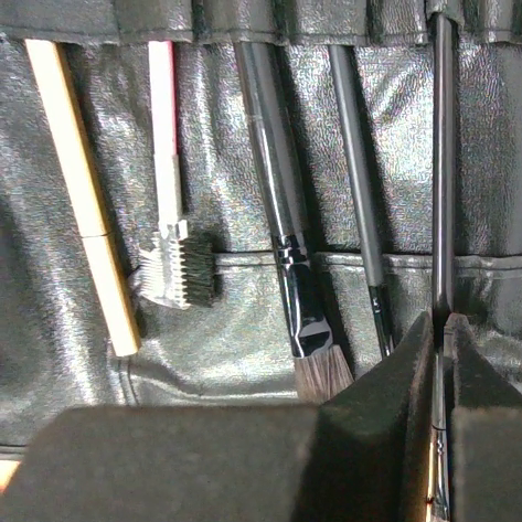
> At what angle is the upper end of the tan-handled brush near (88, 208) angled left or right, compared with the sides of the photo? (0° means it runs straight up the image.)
left by 16 degrees
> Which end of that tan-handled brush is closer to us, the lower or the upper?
the upper end
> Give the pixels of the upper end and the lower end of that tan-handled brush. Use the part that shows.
(41, 40) and (129, 355)
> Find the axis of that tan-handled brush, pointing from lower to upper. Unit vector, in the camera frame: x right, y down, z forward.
[-0.14, -0.95, -0.28]
